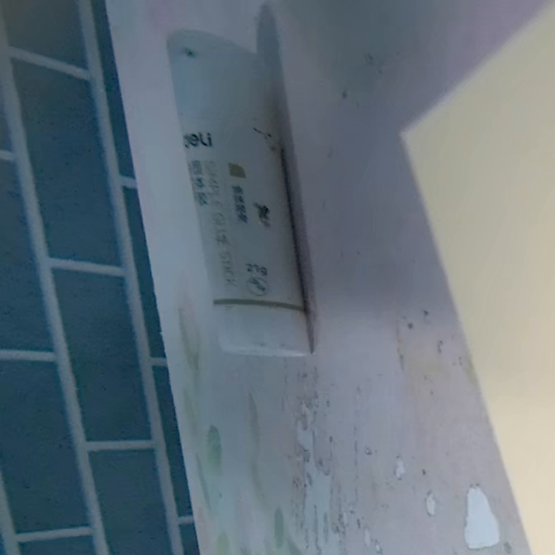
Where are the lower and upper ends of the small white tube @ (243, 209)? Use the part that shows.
(267, 355) and (213, 35)

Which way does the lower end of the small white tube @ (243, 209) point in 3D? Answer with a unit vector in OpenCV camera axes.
x=0.01, y=0.99, z=-0.17

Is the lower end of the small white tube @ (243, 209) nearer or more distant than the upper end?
Nearer

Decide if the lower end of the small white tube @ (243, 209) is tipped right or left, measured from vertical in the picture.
Right

